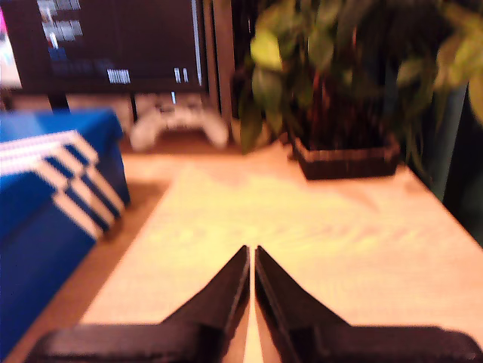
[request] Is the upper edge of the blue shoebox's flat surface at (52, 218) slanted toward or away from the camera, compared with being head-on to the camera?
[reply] toward
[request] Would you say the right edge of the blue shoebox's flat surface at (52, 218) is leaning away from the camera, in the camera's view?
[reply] yes
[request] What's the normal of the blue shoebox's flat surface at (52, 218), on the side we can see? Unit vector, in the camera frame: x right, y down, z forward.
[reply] [0.99, 0.10, -0.12]
